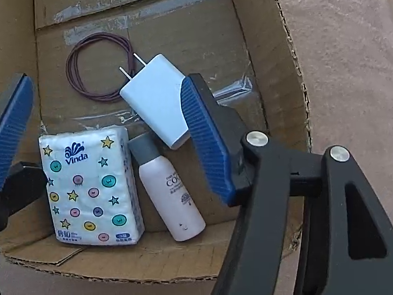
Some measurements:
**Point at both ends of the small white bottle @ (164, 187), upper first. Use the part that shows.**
(137, 136) and (193, 237)

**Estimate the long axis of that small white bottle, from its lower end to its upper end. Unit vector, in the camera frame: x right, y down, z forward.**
(-0.50, -0.86, -0.02)

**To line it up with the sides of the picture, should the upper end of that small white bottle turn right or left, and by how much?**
Turn it right by 29°

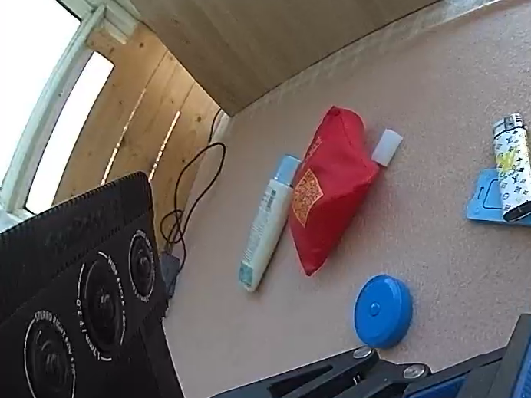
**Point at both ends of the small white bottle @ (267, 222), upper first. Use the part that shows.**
(292, 156) and (247, 290)

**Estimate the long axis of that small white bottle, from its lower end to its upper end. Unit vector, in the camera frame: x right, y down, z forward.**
(0.38, -0.93, -0.01)

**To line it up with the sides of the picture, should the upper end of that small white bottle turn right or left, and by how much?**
Turn it left by 19°

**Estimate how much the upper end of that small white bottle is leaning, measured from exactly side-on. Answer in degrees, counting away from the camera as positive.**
-3

